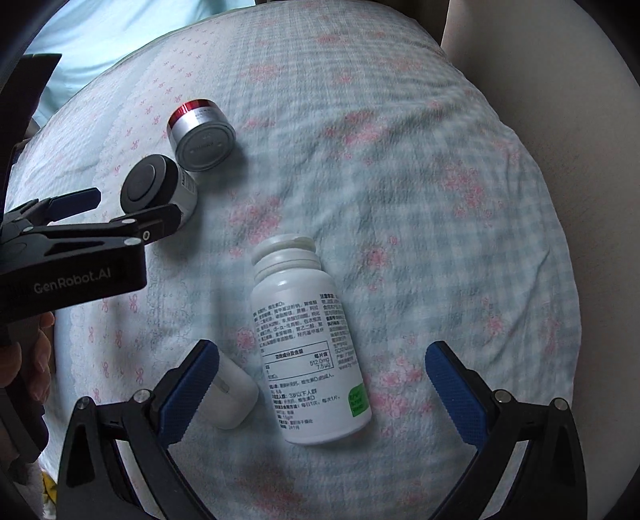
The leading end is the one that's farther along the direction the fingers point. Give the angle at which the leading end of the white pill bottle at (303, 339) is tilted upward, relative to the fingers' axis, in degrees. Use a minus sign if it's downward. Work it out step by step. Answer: Ends: upper (281, 235); lower (330, 441)
Axis, lower to upper (right, down, forward): (-0.24, -0.87, 0.42)
Fingers: (0.00, -0.20, 0.98)
Result: 52
